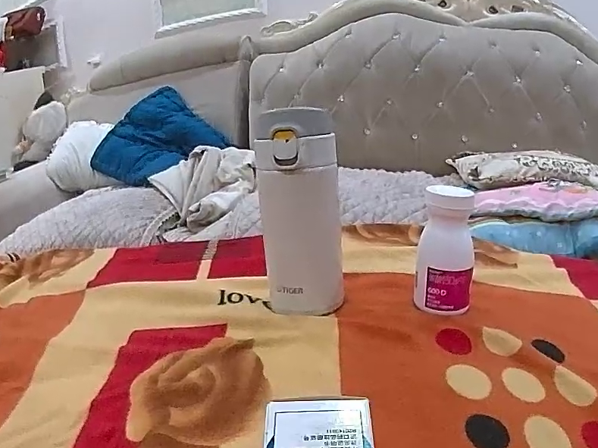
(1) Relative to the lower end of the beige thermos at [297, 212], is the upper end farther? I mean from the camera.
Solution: no
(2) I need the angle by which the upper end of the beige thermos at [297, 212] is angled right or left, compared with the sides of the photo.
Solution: 6° left
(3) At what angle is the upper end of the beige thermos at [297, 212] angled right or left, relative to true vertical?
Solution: 1° left
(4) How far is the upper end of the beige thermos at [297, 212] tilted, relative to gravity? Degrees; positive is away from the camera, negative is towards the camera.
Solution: -1
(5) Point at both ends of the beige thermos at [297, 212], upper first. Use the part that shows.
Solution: [286, 108] and [307, 316]
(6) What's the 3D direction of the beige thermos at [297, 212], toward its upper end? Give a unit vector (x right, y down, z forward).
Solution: [-0.10, -0.95, -0.31]
